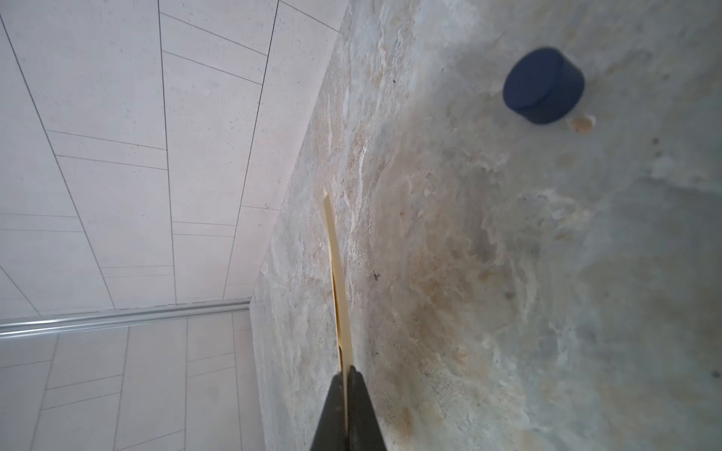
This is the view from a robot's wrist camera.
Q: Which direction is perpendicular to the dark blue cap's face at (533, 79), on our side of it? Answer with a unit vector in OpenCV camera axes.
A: (-0.83, 0.07, -0.56)
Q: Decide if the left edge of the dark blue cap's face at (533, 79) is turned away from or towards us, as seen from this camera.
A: Away from us.
